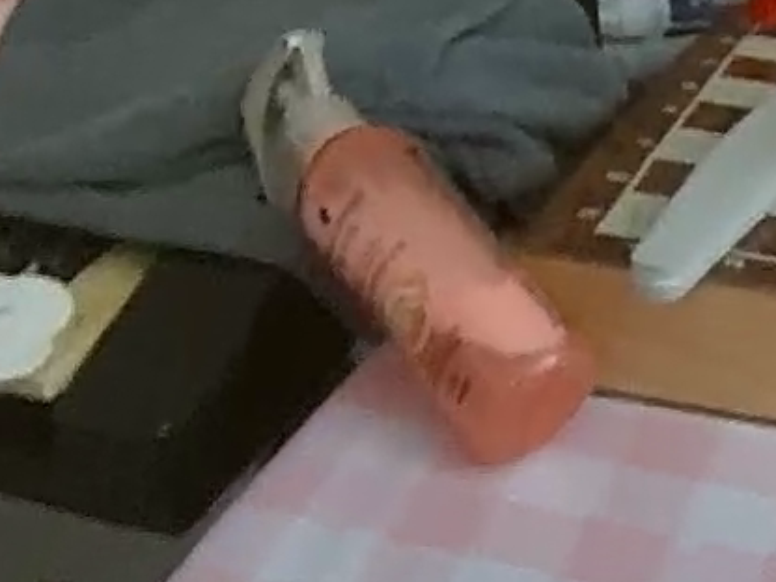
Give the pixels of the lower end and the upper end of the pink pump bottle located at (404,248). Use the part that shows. (560,430) and (257,63)
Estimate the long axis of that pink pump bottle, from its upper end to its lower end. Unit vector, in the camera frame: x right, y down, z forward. (0.53, 0.62, -0.58)
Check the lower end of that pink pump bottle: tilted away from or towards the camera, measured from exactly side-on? Towards
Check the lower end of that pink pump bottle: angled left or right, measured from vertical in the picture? Right
